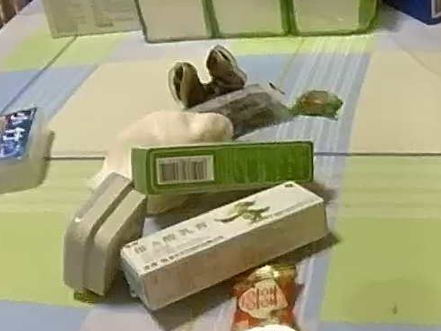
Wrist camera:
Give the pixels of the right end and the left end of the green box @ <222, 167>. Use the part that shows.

<314, 162> and <131, 173>

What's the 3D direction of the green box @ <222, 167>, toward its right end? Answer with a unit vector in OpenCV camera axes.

x=0.96, y=-0.06, z=0.28

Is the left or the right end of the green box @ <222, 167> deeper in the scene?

the right end

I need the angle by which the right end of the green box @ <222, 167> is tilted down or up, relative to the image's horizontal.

4 degrees up

